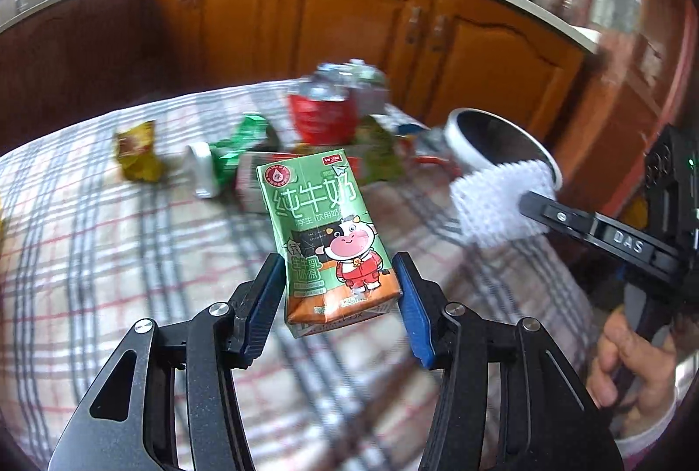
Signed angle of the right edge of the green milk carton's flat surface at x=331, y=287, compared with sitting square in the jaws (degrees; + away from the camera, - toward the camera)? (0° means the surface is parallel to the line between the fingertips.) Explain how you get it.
Normal (right, down, forward): x=0.05, y=-0.44, z=-0.90
Line between the fingertips: x=1.00, y=0.00, z=0.06
Result: 0
